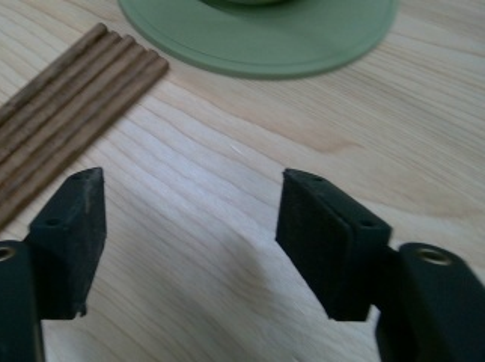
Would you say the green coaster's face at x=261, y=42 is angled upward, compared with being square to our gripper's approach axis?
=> Yes.
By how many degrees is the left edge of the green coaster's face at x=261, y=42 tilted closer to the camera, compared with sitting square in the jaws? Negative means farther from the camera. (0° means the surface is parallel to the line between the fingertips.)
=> 0
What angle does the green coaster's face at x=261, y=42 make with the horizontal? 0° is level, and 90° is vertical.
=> 1°.
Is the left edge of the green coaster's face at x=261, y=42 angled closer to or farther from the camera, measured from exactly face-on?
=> Closer.
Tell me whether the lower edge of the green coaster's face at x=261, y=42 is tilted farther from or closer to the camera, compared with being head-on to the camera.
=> Closer.
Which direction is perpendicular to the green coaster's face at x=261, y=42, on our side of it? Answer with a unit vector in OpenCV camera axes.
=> [0.21, -0.43, -0.88]
